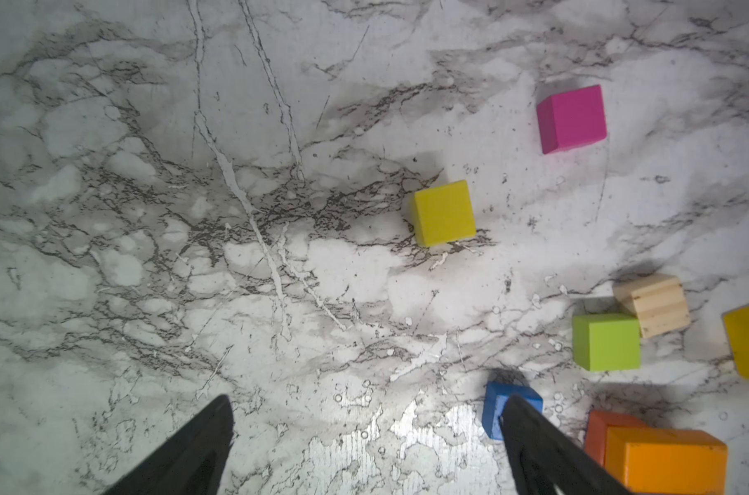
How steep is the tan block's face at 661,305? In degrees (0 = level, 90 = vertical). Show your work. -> Normal (right, down, forward): x=0.00, y=0.03, z=-1.00
Up: x=0.00, y=0.04, z=-1.00
Result: 0°
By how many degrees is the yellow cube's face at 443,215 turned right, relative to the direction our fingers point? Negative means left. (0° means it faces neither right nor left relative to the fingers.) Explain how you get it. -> Normal (right, down, forward): x=-0.01, y=0.04, z=-1.00
Fingers: x=-0.05, y=-0.43, z=0.90
Result: -4
